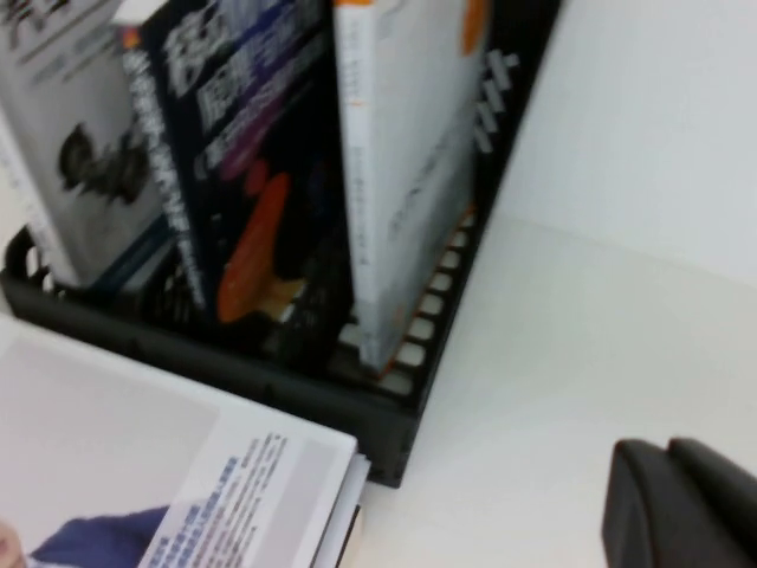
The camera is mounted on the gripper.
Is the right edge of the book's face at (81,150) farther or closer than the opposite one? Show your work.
Normal (right, down, forward): (0.92, 0.30, -0.25)
Result: farther
